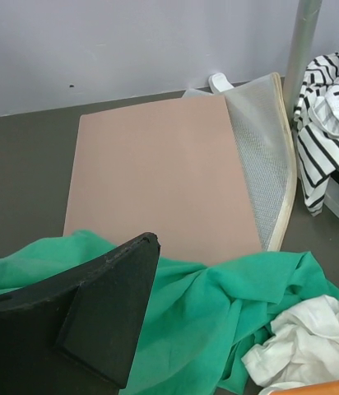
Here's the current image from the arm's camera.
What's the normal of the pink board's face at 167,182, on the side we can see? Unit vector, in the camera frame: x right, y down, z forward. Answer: x=-0.19, y=-0.54, z=-0.82
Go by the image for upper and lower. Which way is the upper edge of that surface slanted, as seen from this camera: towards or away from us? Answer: Away from us.
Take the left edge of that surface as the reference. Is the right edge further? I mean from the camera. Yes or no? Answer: No.
